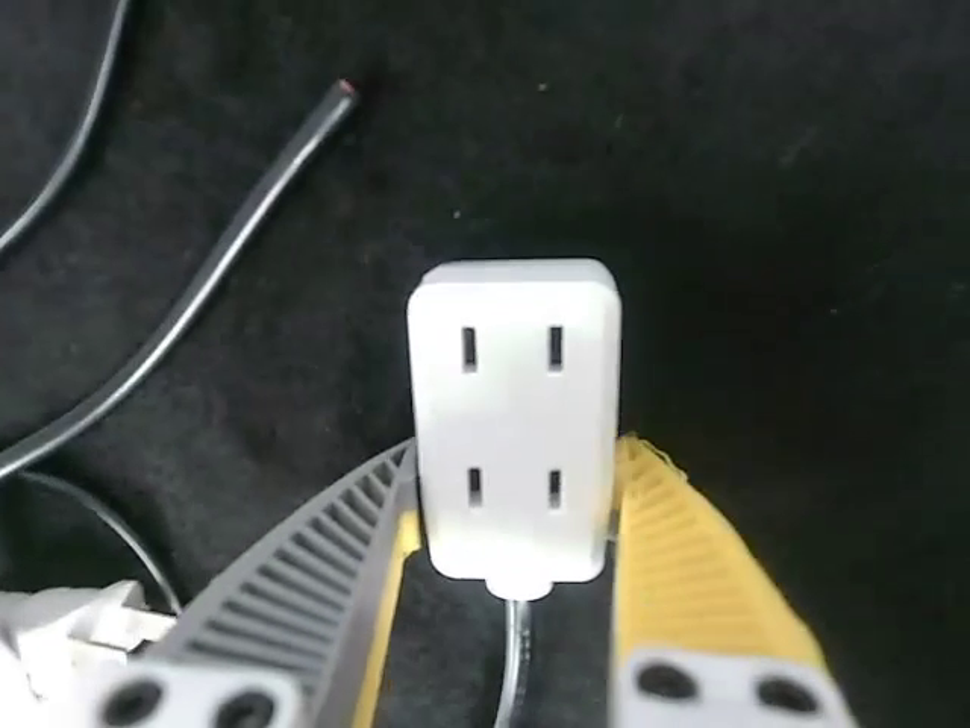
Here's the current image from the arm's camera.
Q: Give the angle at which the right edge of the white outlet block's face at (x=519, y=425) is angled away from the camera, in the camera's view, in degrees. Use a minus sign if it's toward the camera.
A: -5
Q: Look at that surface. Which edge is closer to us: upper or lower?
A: Upper.
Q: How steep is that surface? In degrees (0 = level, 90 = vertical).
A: 6°.
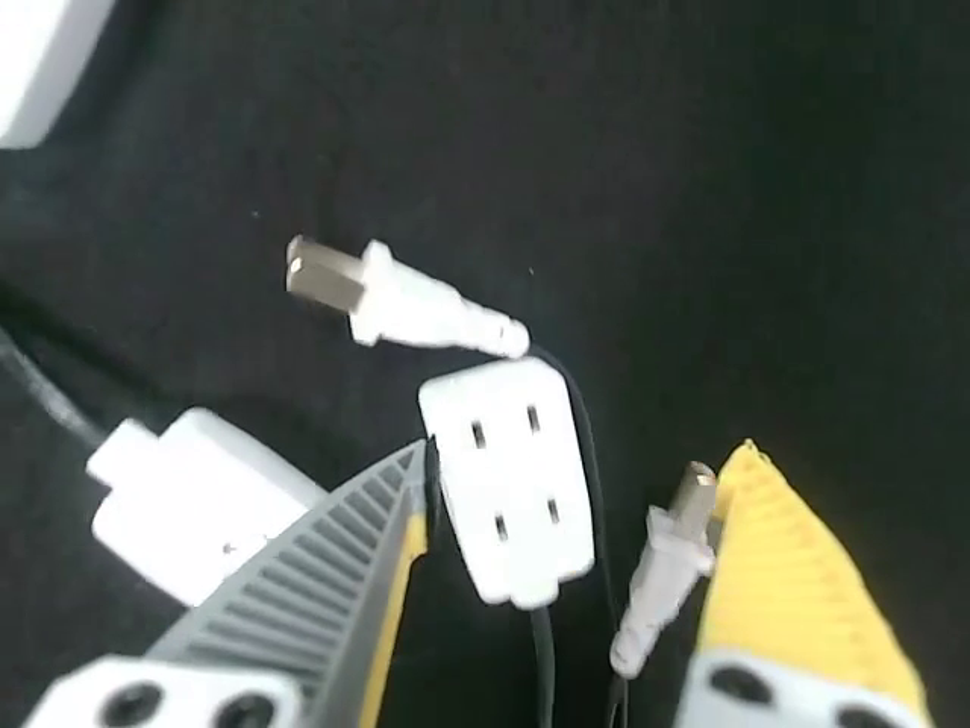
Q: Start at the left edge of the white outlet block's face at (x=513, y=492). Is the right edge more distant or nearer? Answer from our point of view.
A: More distant.
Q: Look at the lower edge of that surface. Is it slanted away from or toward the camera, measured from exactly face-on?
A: Away.
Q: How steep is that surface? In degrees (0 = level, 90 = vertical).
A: 3°.
